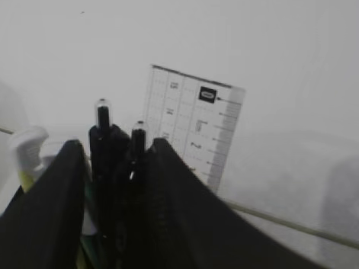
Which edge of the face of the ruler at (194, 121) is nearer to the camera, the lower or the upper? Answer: The upper edge
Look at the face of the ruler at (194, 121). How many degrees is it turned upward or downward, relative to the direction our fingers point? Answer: Downward by 2 deg
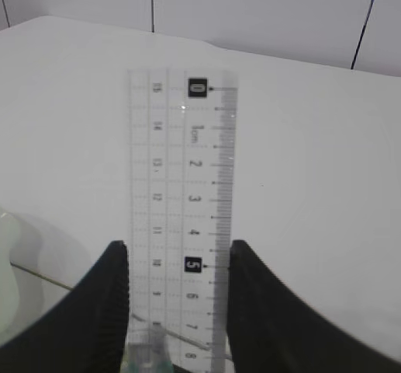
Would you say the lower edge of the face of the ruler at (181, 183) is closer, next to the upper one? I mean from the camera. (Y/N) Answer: N
